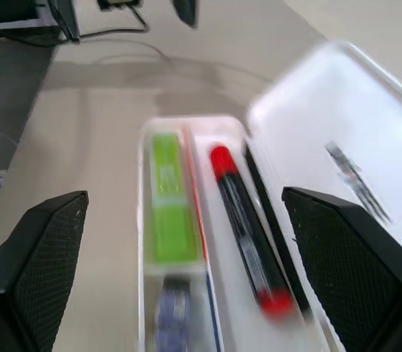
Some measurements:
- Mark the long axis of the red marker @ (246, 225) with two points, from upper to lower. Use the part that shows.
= (217, 146) and (280, 317)
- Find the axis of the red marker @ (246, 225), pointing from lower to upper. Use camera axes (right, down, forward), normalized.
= x=-0.20, y=-0.72, z=0.66
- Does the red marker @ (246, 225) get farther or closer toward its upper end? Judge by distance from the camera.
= Farther.
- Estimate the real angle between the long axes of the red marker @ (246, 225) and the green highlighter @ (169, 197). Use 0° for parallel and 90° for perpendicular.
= 3 deg.
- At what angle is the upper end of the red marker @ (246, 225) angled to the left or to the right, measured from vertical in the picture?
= 20 deg to the left.
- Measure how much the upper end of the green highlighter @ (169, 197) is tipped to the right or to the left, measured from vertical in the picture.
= 7 deg to the left.
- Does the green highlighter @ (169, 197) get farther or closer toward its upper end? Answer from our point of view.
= Farther.
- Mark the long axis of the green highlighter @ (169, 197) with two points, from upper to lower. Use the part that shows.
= (162, 133) and (177, 263)
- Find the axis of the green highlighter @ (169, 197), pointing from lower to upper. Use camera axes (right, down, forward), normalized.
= x=-0.16, y=-0.75, z=0.64
